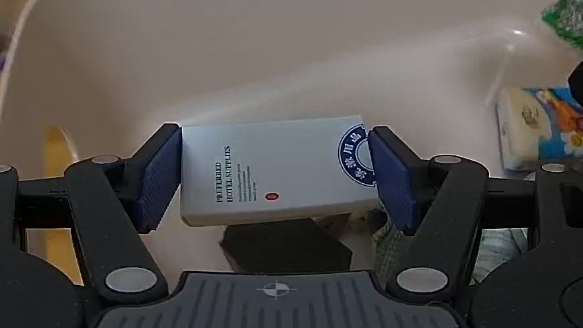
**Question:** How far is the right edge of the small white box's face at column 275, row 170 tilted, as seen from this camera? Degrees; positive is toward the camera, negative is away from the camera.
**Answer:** -1

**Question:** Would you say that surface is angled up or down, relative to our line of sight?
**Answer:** Up.

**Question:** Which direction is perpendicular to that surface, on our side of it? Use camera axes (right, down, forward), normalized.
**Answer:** x=0.05, y=-0.26, z=-0.96

